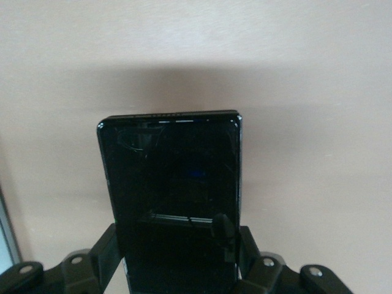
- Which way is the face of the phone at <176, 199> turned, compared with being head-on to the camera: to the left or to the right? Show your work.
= Normal (right, down, forward): x=-0.07, y=0.29, z=-0.95
Result: Left.
